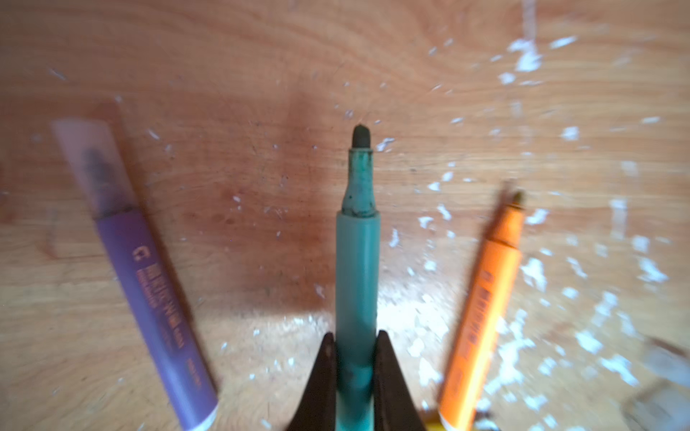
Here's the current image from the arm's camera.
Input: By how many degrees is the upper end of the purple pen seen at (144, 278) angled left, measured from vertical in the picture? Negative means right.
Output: 23
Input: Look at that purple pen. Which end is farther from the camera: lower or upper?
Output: Lower.
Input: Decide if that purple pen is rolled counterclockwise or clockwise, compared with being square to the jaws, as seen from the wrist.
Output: Counterclockwise.
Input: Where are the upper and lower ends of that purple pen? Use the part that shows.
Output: (76, 118) and (208, 428)
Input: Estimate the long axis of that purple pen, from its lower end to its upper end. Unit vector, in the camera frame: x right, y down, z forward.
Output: [-0.29, -0.94, -0.17]
